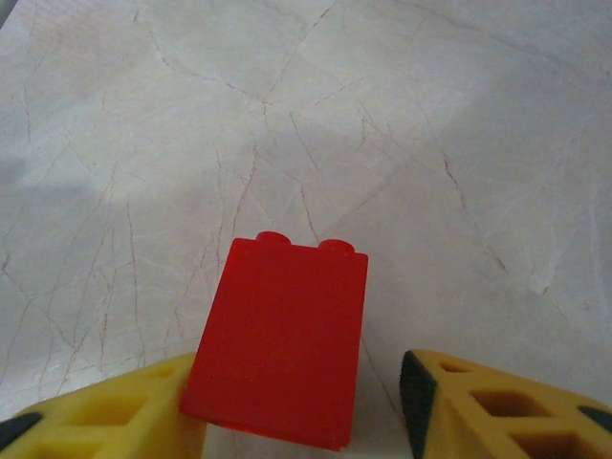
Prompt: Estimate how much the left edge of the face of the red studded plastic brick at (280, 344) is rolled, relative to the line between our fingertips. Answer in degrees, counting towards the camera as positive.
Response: -2

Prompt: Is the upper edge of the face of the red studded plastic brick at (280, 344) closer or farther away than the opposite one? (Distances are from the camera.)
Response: farther away

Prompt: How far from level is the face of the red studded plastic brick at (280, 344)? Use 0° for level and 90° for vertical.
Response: 1 degree

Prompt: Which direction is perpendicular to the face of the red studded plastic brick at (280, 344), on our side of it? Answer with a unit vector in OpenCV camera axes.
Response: (-0.05, -0.52, -0.85)

